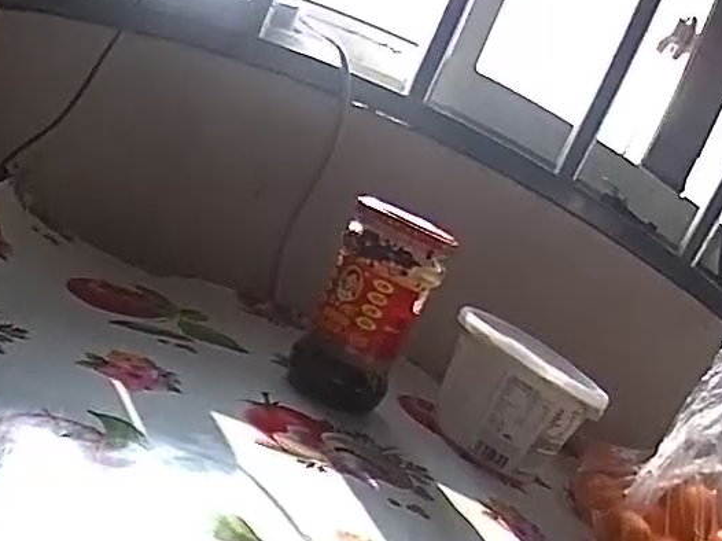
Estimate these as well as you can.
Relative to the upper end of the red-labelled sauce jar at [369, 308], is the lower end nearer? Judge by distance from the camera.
no
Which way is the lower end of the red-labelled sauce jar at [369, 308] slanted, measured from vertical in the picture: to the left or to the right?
to the left
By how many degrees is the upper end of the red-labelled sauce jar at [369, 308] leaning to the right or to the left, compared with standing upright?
0°
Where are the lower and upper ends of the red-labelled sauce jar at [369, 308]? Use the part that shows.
[325, 403] and [412, 213]
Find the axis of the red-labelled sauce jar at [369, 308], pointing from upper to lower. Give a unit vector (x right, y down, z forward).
[-0.41, 0.90, 0.15]
